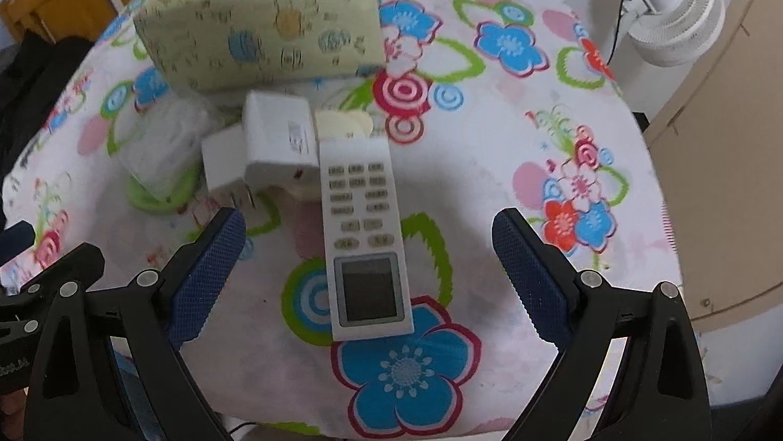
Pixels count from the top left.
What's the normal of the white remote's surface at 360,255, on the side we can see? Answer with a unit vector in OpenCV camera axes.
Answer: x=0.06, y=-0.20, z=-0.98
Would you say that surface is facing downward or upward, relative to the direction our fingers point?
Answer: up
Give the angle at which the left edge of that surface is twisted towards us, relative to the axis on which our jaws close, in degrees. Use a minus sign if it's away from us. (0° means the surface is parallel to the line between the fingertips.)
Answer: 0
